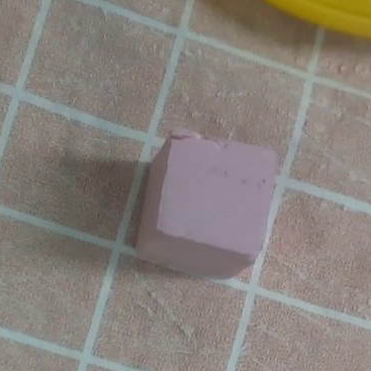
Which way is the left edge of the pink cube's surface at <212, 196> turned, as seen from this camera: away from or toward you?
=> Toward.
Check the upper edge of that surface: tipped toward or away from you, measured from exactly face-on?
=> Away.
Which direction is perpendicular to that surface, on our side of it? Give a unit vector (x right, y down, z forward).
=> x=0.24, y=-0.31, z=-0.92
